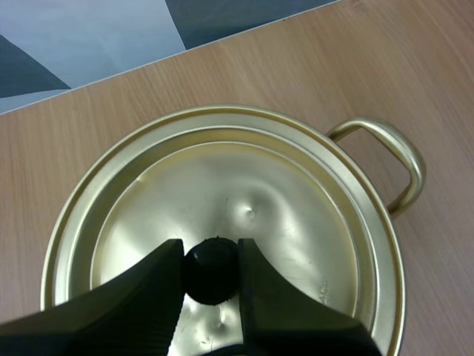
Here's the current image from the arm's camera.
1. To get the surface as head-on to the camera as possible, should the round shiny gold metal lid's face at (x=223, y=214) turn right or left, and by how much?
turn it right by 7°
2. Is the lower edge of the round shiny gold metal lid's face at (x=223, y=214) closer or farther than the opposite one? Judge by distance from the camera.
closer
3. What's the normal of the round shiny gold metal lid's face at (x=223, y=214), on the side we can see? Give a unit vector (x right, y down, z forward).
(-0.07, -0.27, -0.96)
